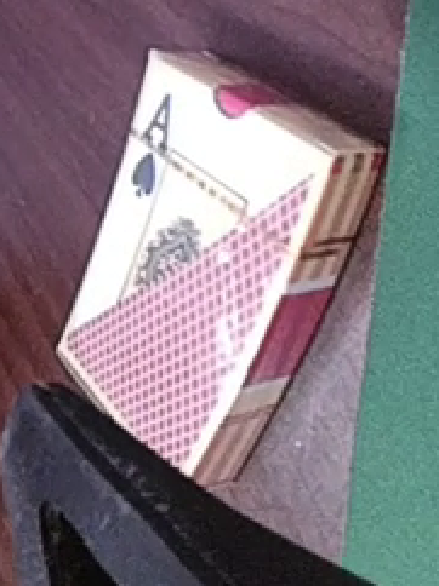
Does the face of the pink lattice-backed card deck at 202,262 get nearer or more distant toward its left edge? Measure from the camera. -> More distant
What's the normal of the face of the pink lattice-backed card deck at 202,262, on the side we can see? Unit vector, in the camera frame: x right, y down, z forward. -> (-0.69, 0.09, -0.72)
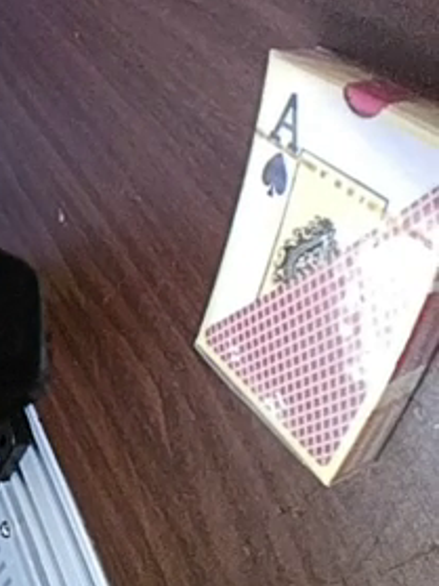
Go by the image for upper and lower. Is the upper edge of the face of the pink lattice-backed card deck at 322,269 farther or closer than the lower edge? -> Closer
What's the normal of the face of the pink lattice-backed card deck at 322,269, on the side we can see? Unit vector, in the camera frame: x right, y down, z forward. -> (-0.73, 0.18, -0.66)
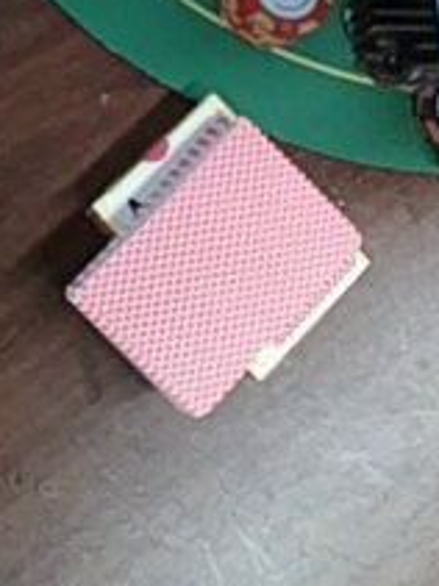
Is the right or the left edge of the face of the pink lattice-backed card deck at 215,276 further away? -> Right
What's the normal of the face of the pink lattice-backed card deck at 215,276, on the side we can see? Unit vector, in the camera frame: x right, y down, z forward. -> (0.26, -0.04, -0.96)
